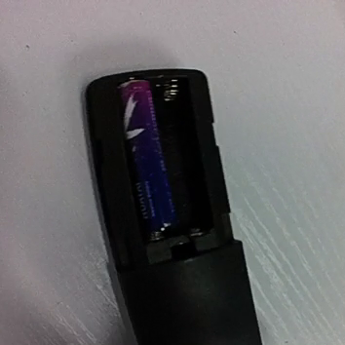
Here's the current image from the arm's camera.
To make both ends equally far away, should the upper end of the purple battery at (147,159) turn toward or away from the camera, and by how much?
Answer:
turn it 7° toward the camera
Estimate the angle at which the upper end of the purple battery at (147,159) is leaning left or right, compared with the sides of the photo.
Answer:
11° left
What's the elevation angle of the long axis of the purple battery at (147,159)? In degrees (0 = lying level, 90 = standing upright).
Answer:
0°
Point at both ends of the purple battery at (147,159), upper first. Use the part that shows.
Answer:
(133,80) and (165,237)
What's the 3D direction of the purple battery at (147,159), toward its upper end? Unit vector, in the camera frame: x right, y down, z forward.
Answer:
x=-0.22, y=-0.97, z=0.06
